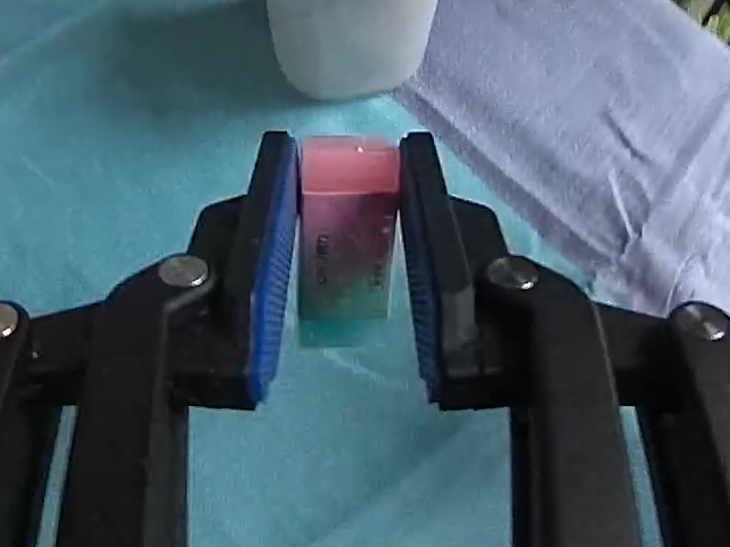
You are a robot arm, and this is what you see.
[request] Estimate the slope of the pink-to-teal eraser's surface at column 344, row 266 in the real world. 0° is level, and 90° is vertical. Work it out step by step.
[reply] Normal (right, down, forward): x=0.10, y=0.75, z=-0.66
Up: x=0.05, y=-0.25, z=-0.97
Result: 63 deg
